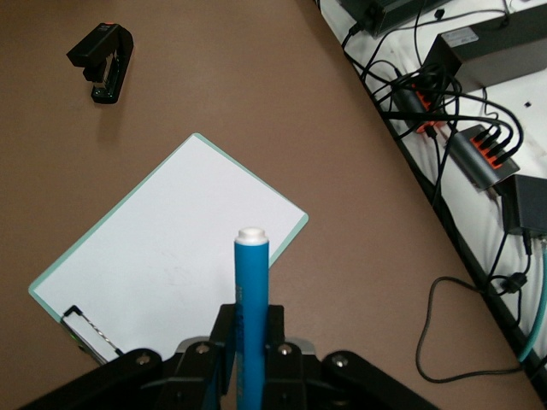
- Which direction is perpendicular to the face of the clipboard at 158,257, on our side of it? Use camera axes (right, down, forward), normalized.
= (0.03, -0.38, -0.92)
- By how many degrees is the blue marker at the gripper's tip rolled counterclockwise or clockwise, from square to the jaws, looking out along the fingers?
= clockwise by 3°
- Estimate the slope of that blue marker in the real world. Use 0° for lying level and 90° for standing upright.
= 24°
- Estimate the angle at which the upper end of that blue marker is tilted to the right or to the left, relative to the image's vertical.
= to the right by 2°
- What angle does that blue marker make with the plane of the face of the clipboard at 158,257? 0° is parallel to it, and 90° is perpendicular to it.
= 24°
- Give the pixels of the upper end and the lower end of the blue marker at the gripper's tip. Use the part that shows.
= 254,227 and 248,409
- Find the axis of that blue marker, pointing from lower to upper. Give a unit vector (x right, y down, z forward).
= (0.03, -1.00, -0.03)
